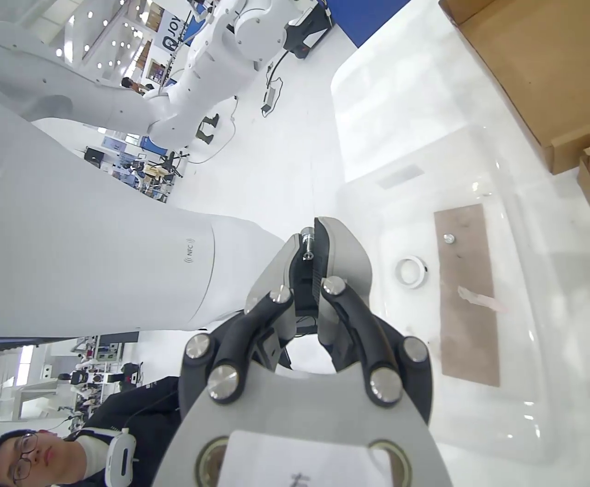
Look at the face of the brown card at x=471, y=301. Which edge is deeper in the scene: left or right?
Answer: left
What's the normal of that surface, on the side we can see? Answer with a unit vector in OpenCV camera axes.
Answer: (-0.74, -0.20, -0.65)
